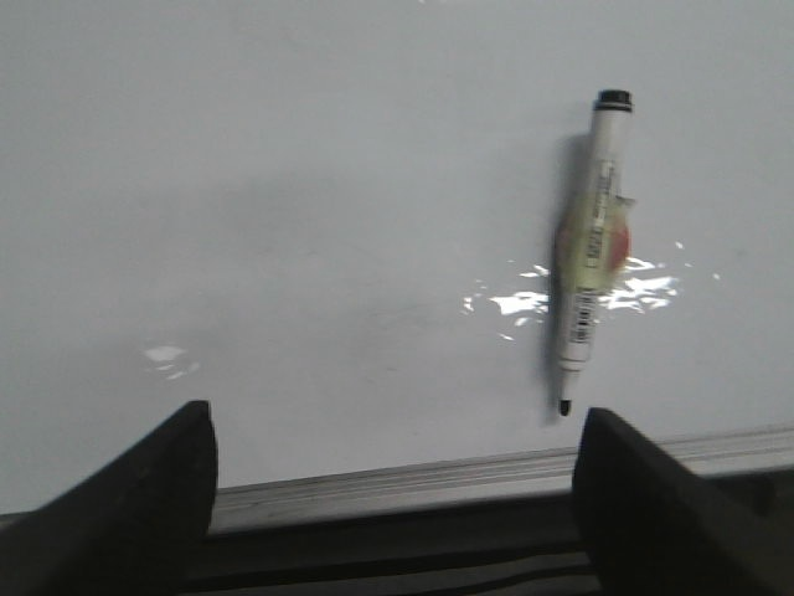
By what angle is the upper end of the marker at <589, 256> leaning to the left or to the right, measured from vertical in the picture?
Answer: 9° right
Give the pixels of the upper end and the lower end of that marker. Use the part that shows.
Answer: <617, 90> and <564, 415>
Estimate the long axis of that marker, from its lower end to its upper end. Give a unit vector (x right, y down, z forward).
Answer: [0.11, -0.98, -0.19]
